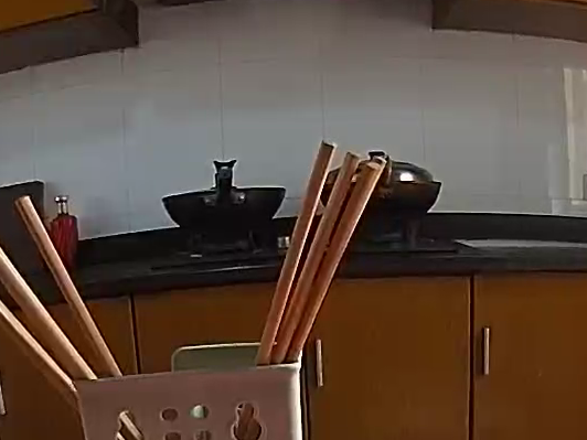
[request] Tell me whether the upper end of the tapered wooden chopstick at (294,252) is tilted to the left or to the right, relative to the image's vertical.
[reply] to the right
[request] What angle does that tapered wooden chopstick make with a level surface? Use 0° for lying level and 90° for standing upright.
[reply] 62°
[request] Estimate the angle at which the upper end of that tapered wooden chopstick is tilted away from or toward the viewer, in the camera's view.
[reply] toward the viewer by 25°
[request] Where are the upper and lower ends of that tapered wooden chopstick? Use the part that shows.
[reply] (330,141) and (260,365)
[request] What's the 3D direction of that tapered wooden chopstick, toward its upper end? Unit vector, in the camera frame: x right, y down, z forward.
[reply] x=0.26, y=-0.90, z=-0.36
